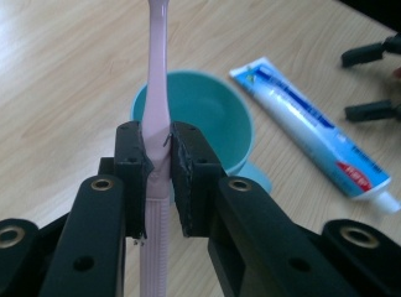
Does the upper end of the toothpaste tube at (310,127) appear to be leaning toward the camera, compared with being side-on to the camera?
no
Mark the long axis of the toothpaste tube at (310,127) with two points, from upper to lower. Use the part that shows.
(243,59) and (393,212)
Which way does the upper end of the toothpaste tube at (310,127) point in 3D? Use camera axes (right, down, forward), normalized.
x=-0.55, y=-0.78, z=0.30
